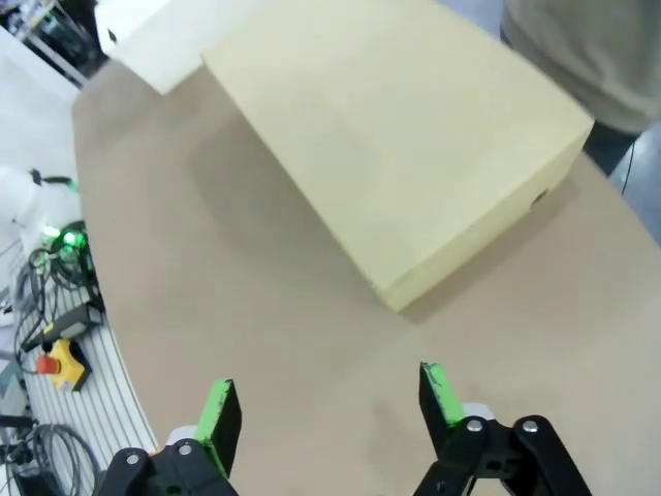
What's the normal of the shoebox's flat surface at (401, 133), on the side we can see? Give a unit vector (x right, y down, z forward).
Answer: x=-0.28, y=-0.28, z=-0.92
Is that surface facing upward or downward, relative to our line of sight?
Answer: Up
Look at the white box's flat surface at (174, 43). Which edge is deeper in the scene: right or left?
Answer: Right
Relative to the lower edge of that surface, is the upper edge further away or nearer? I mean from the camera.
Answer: Nearer
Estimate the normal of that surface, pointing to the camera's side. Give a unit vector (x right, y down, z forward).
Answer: x=0.54, y=0.78, z=-0.31
